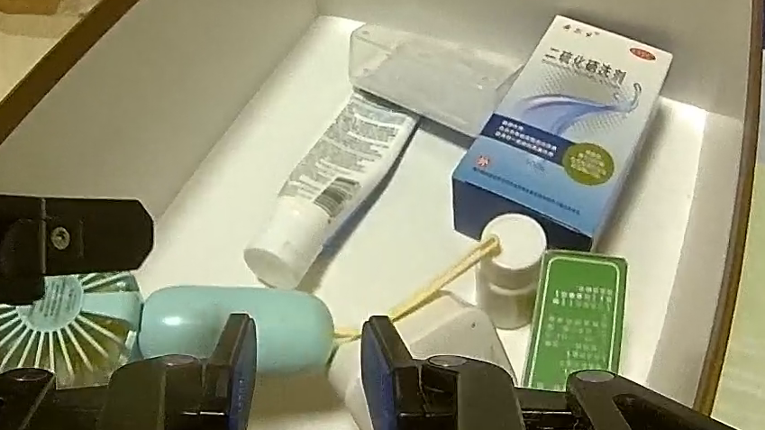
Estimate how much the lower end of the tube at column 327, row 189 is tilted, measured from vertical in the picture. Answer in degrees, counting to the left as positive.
37
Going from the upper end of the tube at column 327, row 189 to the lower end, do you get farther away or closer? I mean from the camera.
Closer
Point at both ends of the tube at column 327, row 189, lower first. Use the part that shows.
column 259, row 279 and column 394, row 99
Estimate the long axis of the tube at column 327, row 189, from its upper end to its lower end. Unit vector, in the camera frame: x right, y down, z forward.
x=-0.41, y=0.65, z=-0.64
